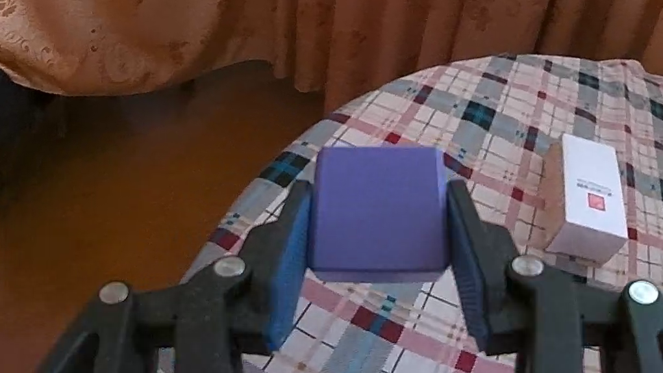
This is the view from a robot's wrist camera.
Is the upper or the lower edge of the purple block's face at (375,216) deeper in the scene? Upper
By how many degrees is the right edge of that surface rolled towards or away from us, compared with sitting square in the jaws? 4 deg towards
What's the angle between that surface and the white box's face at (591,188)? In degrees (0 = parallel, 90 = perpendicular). 21 deg
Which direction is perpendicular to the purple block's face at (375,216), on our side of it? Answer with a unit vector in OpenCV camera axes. [-0.15, -0.39, -0.91]
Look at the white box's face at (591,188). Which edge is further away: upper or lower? Upper
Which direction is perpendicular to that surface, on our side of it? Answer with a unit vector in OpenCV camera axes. [0.05, -0.65, -0.76]
